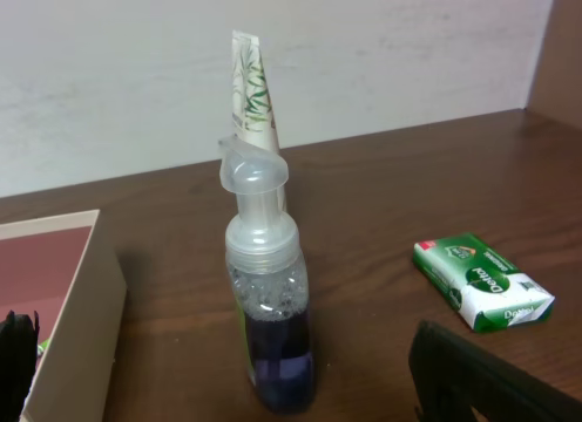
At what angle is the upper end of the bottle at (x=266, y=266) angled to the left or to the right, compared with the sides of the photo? to the left by 9 degrees
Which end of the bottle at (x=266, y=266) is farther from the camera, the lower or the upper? the lower end
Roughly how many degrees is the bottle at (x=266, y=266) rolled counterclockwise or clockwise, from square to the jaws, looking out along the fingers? counterclockwise by 10 degrees
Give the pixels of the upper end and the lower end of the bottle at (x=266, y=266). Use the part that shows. (x=245, y=134) and (x=289, y=413)
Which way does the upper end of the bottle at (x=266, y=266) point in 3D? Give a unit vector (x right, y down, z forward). x=-0.12, y=-0.94, z=-0.33
